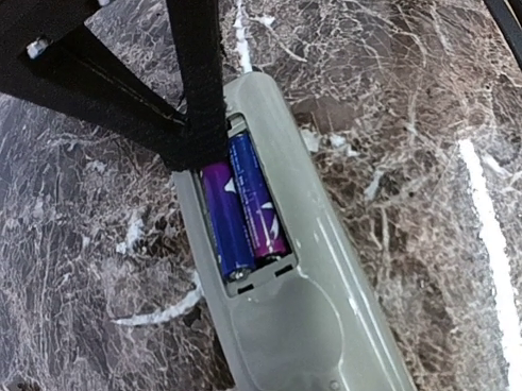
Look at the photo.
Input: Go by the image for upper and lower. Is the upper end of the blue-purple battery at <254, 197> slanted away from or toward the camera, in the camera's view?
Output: away from the camera
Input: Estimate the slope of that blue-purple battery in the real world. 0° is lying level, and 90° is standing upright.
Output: 0°
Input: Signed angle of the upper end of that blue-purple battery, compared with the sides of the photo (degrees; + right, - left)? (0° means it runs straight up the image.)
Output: -16
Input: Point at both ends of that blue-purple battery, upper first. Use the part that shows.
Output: <237, 134> and <273, 260>
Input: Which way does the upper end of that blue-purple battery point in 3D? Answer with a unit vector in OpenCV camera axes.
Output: (-0.26, -0.86, 0.43)
